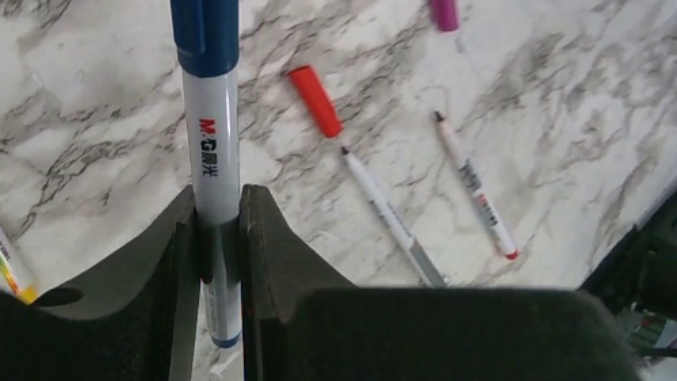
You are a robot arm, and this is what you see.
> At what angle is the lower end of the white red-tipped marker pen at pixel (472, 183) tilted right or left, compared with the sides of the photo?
27 degrees right.
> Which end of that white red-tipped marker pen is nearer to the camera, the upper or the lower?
Upper.
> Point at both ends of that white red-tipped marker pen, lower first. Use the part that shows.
(512, 260) and (435, 112)
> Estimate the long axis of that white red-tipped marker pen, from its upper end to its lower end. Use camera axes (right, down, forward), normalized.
(0.46, 0.69, 0.57)
